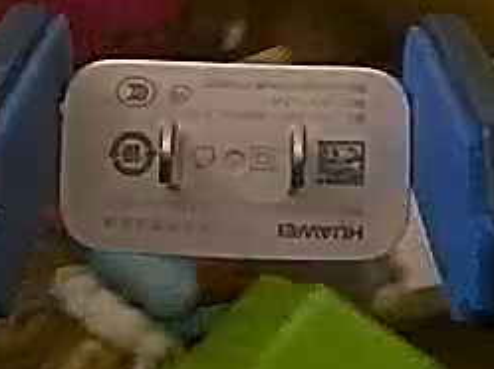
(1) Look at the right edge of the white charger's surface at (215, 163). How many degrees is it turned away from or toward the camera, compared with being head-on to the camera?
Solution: toward by 1°
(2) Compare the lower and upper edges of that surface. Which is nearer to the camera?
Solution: upper
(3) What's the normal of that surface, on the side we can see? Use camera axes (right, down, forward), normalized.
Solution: x=0.00, y=0.24, z=-0.97
